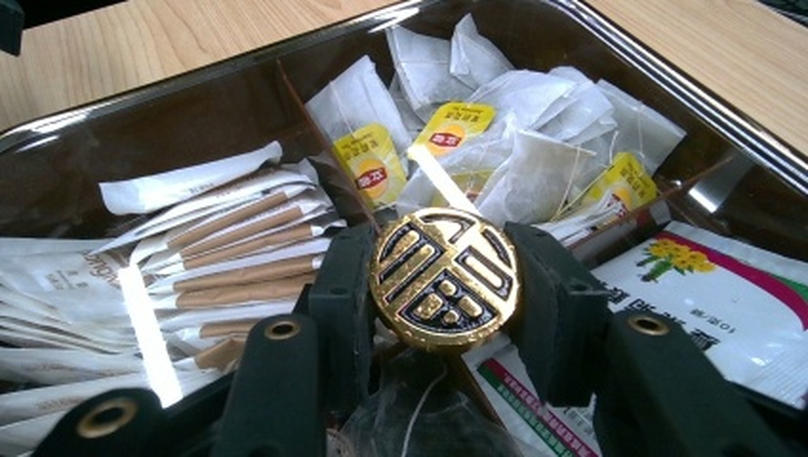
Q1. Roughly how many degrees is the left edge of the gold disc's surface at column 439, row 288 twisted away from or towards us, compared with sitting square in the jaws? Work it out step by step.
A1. Normal (right, down, forward): (-0.06, -0.55, -0.83)
Line between the fingertips: (1.00, 0.01, 0.01)
Result: 4 deg away

